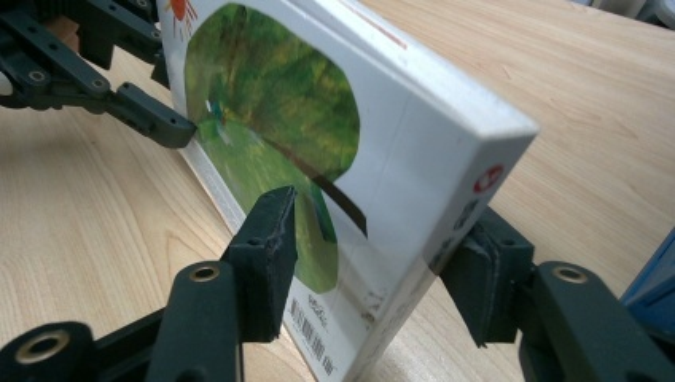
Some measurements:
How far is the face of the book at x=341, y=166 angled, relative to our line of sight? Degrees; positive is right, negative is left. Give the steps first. Normal (right, down, forward): [-0.77, 0.24, -0.60]
Result: -51
